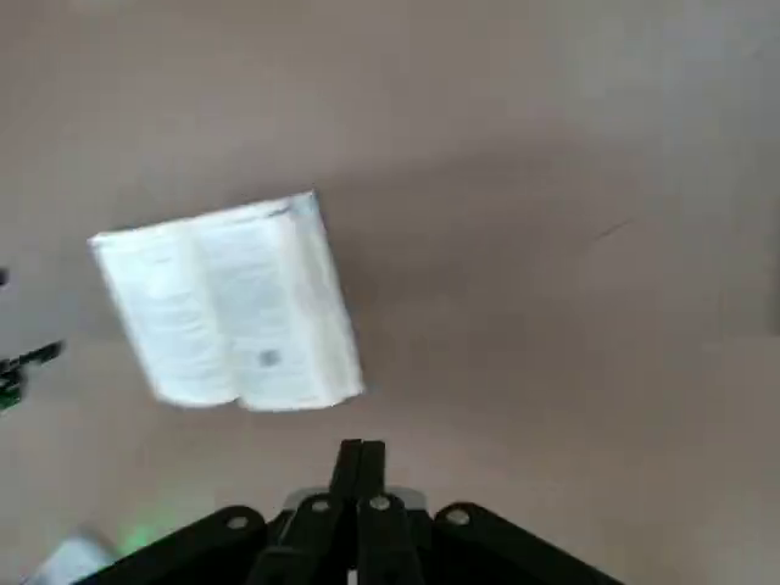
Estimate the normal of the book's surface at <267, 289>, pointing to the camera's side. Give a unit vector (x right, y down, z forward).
x=-0.35, y=0.36, z=-0.87
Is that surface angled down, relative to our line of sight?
Yes
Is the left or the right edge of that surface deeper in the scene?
Left
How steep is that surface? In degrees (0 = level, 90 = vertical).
1°
